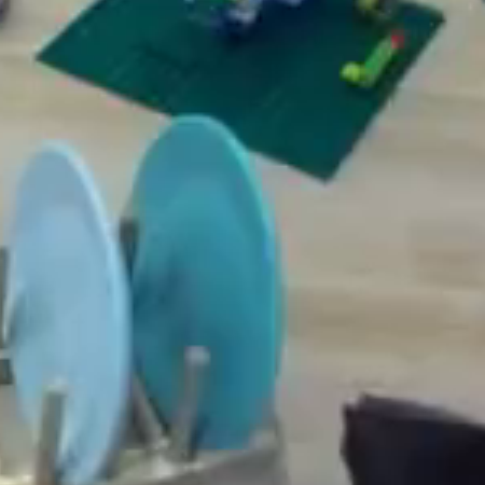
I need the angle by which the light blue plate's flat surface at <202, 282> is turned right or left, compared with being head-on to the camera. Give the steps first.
Normal (right, down, forward): [-0.88, 0.04, -0.47]
Result: Left by 64 degrees

